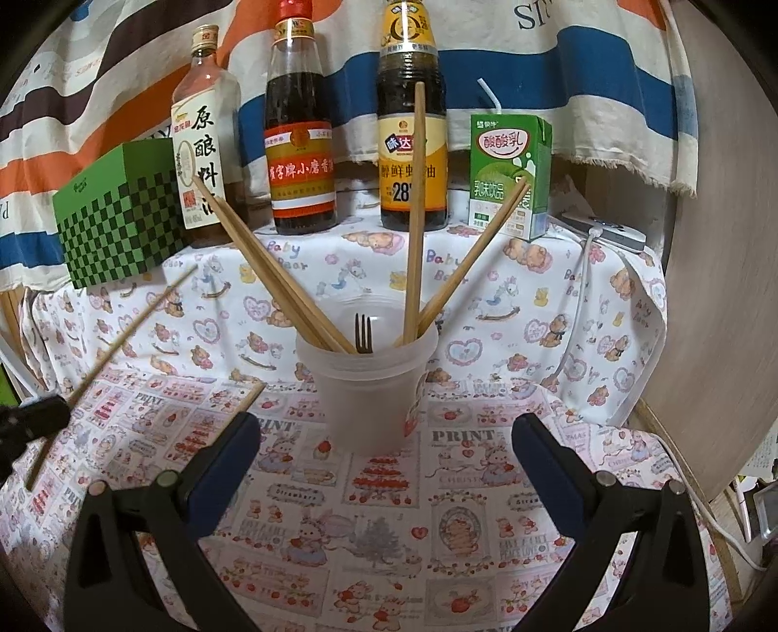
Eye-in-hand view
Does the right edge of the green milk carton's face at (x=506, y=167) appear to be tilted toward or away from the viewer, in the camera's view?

toward the viewer

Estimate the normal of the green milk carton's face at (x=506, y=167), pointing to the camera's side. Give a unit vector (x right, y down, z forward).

(-0.74, 0.34, -0.58)

